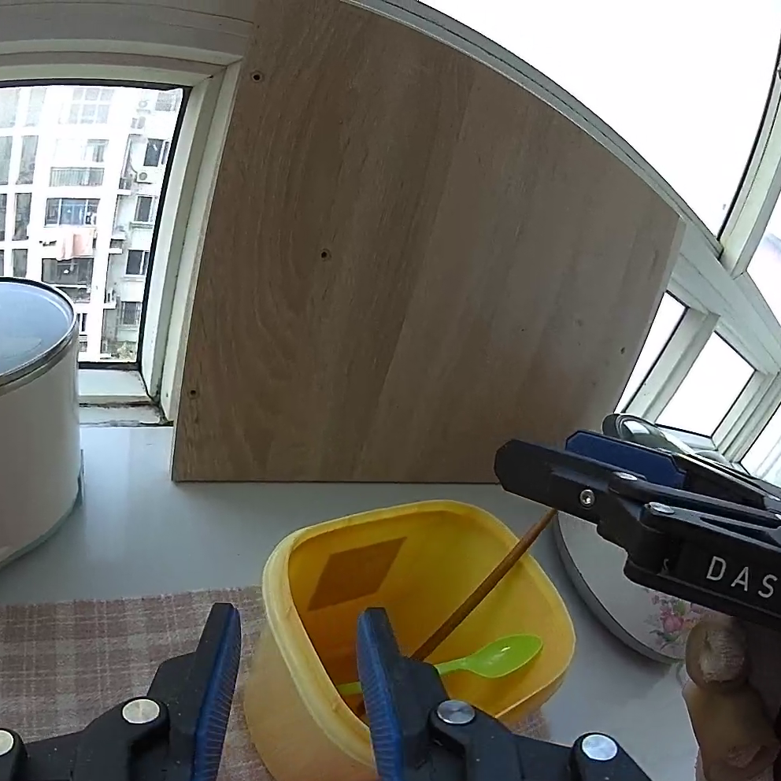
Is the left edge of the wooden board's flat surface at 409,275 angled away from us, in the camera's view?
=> no
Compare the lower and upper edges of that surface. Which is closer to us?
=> upper
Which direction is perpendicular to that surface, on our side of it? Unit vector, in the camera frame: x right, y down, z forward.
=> x=0.46, y=0.43, z=-0.78
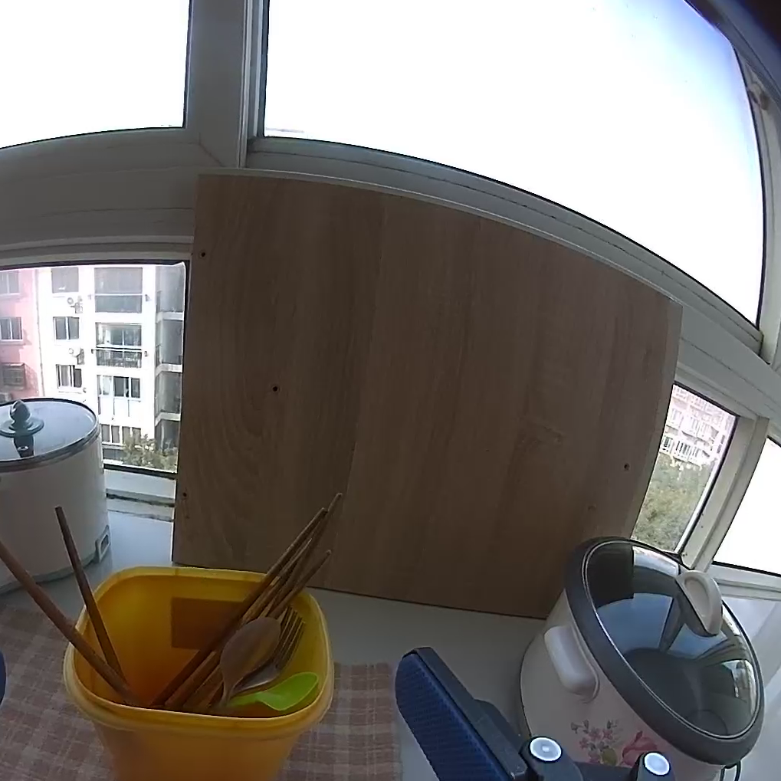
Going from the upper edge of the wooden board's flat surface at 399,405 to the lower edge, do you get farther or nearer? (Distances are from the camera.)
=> farther
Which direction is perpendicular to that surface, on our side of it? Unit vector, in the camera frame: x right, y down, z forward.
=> x=0.17, y=0.15, z=-0.97
